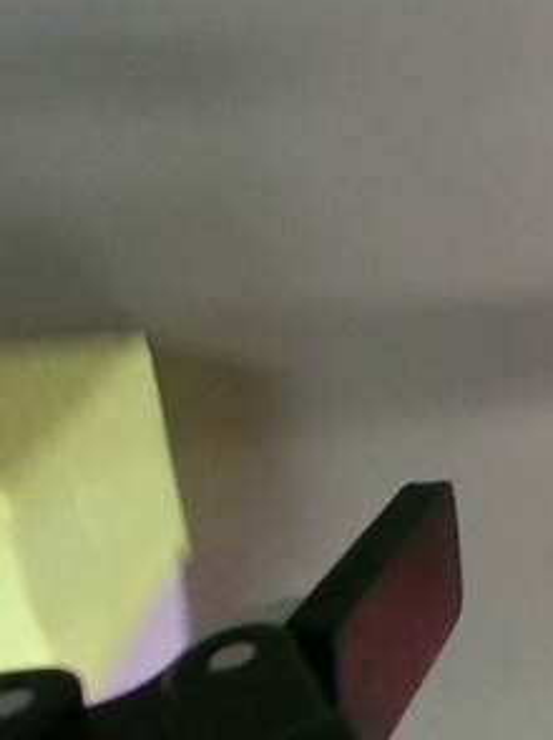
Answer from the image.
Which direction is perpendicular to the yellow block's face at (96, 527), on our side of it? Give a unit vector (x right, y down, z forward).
[0.95, -0.08, -0.30]
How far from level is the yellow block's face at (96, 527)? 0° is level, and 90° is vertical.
87 degrees
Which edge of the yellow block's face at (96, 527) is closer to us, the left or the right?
left
